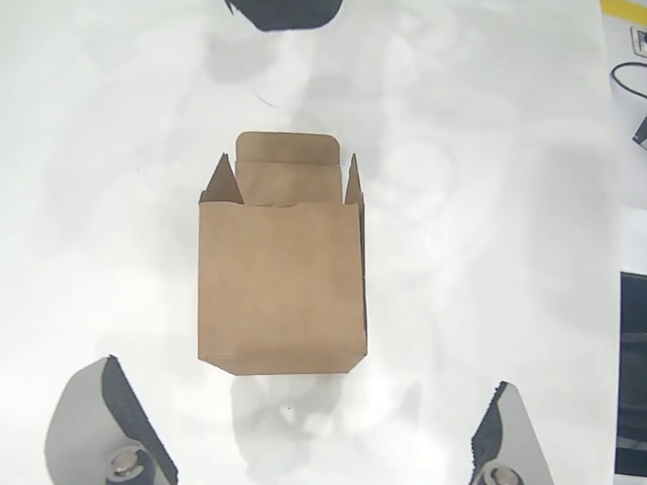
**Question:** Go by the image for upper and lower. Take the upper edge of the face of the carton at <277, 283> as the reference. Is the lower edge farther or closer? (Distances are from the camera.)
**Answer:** closer

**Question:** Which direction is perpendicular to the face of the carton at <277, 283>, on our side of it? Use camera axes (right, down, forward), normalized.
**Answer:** (0.07, -0.44, -0.89)

